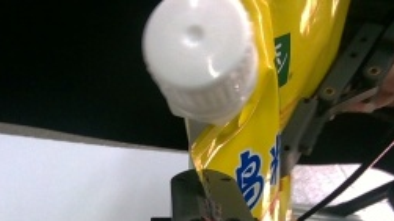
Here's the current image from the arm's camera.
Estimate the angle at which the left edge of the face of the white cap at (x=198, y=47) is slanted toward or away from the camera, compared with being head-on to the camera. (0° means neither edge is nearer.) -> 0 degrees
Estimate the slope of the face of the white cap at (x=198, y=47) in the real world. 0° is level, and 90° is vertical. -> 55 degrees
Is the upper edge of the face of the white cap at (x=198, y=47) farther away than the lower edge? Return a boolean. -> true
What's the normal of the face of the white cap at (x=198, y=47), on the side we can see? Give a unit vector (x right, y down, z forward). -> [0.00, -0.16, -0.99]
